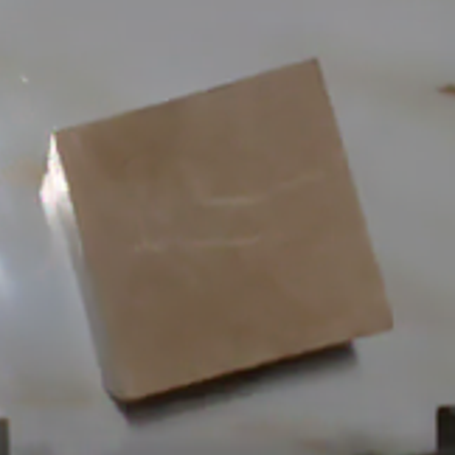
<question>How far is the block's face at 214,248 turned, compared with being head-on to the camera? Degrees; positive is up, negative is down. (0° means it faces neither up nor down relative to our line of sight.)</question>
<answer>3</answer>
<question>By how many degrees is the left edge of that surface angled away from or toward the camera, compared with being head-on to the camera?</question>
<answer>toward the camera by 8 degrees</answer>
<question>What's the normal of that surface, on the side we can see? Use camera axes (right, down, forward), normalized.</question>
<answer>[0.14, -0.06, -0.99]</answer>
